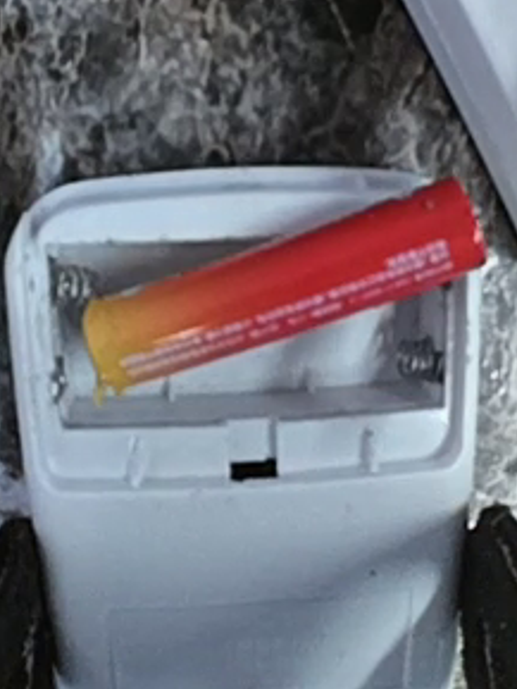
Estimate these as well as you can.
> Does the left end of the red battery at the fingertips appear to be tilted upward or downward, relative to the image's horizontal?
down
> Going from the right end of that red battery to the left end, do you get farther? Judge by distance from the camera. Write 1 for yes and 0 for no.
1
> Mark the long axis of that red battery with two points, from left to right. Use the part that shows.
(91, 356) and (477, 217)
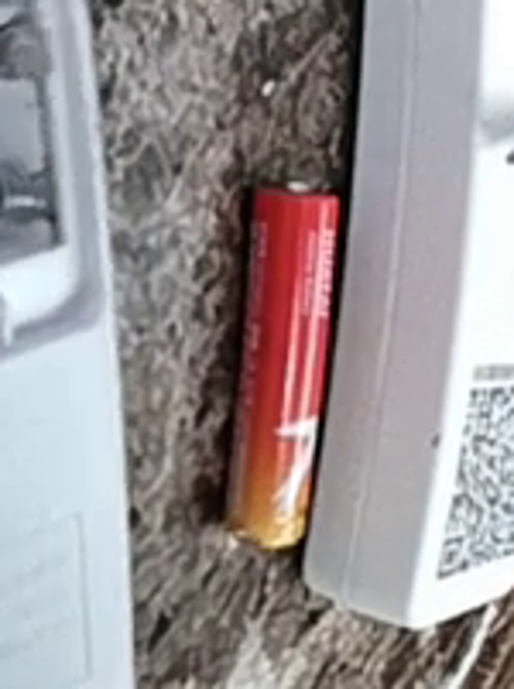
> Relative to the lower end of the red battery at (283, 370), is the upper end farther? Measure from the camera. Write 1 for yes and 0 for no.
0
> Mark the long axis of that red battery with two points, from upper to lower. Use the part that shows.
(299, 190) and (260, 549)
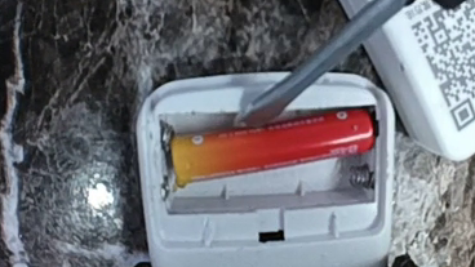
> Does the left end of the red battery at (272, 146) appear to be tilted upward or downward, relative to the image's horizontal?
down
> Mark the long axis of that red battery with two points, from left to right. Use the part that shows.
(169, 165) and (374, 124)
